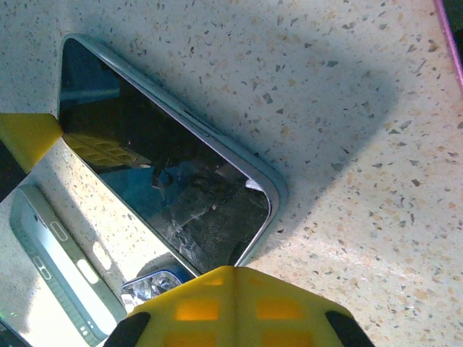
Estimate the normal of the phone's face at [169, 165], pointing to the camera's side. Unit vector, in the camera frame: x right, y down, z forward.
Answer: (-0.52, 0.25, -0.81)
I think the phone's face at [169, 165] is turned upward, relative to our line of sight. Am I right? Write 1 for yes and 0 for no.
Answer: 0
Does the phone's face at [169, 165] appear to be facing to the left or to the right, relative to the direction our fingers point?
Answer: left
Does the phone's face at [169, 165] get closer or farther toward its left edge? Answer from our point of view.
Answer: farther
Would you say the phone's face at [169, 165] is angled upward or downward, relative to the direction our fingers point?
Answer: up
